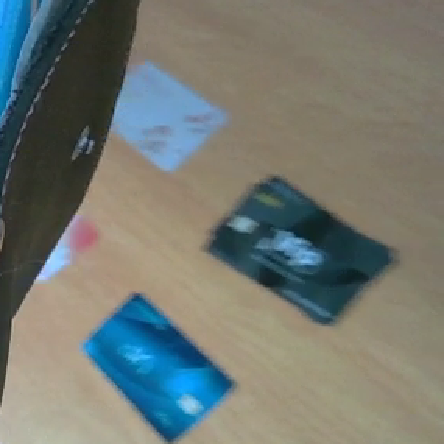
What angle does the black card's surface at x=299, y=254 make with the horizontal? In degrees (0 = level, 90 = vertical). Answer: 0°
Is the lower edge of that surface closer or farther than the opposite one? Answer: closer
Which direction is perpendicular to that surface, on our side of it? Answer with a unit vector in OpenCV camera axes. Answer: (-0.18, -0.38, -0.90)
